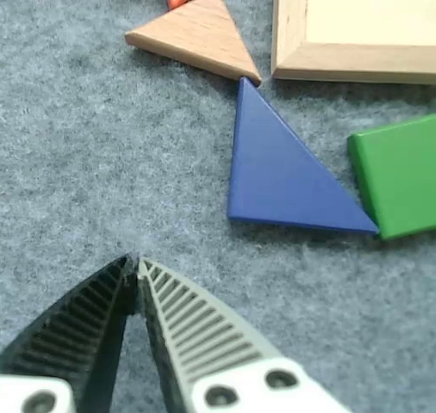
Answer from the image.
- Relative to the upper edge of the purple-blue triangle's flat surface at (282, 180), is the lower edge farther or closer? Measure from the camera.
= closer
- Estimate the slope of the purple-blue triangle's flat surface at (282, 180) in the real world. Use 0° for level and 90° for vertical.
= 1 degree
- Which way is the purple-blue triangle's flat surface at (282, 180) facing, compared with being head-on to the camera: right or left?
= right
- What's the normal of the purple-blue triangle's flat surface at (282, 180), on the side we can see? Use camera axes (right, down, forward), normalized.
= [0.08, -0.09, -0.99]
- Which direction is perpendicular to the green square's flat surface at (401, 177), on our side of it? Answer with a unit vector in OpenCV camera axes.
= [0.02, -0.07, -1.00]
